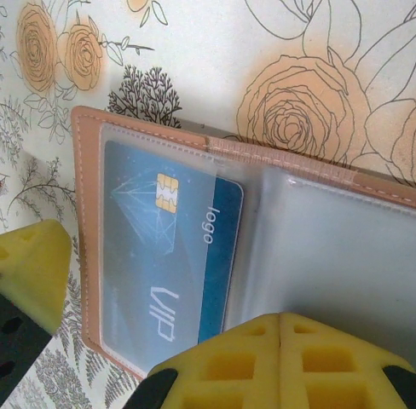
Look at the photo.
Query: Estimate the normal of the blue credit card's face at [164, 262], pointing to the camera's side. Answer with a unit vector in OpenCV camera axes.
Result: (-0.63, 0.20, -0.75)
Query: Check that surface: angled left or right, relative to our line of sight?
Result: left
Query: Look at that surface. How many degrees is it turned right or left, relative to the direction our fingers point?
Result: left by 29°
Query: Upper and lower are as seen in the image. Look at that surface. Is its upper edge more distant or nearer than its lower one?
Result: nearer
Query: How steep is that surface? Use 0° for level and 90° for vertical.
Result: 5°
